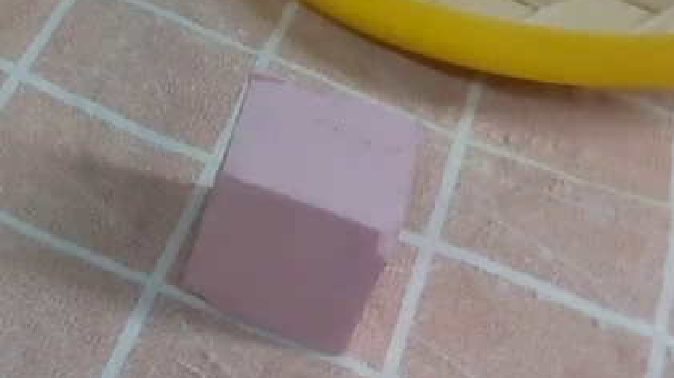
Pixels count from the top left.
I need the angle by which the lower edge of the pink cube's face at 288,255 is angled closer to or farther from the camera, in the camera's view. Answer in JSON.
{"direction": "farther", "degrees": 41}
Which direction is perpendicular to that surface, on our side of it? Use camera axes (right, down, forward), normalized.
(-0.19, 0.61, -0.77)
